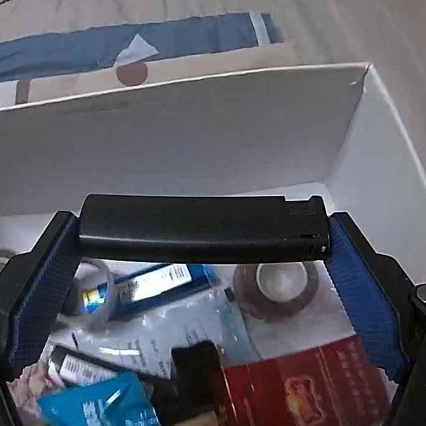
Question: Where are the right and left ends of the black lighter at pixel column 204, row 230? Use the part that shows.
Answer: column 331, row 228 and column 77, row 223

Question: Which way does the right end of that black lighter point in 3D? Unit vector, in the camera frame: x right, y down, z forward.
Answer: [1.00, 0.02, -0.03]

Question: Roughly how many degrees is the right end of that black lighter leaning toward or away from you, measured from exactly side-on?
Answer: 3° toward me

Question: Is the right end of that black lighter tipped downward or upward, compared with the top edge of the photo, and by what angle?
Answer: 1° downward

